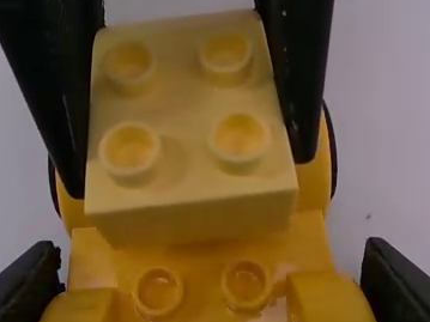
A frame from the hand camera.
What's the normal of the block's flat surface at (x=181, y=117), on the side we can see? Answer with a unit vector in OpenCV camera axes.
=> [-0.09, -0.42, -0.90]
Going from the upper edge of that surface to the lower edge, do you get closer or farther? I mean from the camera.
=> Closer
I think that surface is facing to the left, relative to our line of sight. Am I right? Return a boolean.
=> True
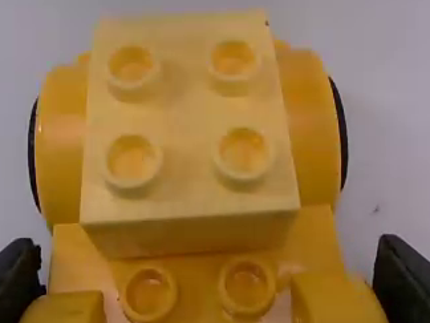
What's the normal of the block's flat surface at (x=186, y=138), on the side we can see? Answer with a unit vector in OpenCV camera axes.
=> [0.00, -0.31, -0.95]
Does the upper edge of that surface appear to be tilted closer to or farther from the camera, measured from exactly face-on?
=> Farther
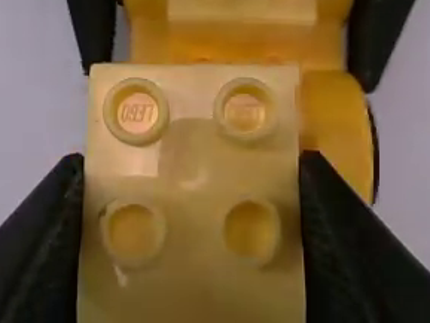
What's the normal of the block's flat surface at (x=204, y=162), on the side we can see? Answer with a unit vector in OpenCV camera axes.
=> [0.06, -0.01, -1.00]
